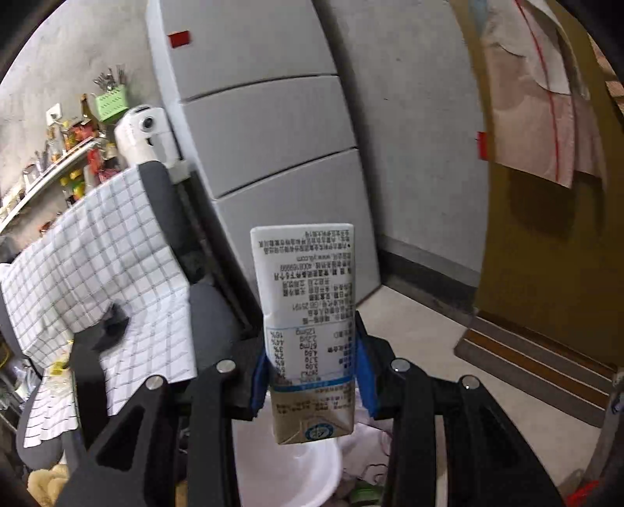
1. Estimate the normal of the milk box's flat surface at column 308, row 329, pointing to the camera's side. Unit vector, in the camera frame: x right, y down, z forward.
[0.19, -0.04, -0.98]
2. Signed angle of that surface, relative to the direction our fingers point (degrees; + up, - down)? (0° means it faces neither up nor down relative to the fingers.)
15
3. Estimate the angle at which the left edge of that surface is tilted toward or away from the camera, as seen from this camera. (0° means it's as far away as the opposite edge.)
10 degrees toward
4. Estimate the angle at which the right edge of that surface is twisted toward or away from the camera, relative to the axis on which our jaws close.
10 degrees away
